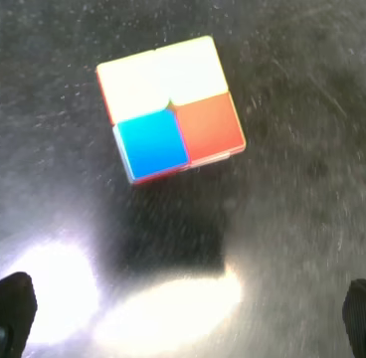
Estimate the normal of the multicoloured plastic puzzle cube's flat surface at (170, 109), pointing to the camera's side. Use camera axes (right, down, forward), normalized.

[0.10, -0.05, -0.99]

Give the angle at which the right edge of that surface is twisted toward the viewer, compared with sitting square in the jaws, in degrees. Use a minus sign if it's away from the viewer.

-8

